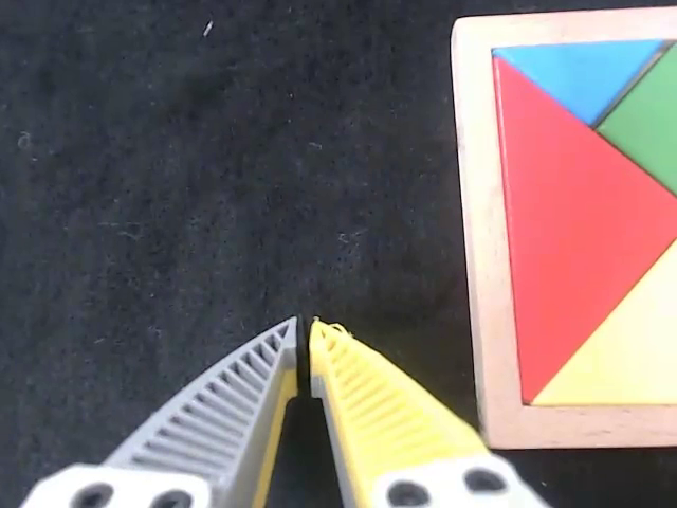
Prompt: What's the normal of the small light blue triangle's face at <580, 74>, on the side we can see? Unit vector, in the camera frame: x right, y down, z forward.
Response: [-0.03, -0.13, -0.99]

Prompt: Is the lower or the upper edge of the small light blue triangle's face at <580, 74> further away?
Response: Upper.

